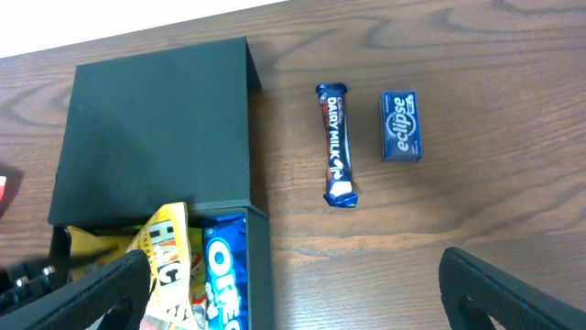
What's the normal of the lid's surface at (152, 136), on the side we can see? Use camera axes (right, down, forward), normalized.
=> [-0.14, -0.30, -0.95]
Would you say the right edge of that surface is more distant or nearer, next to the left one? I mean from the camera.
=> Nearer
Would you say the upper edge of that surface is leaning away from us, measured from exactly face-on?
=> Yes
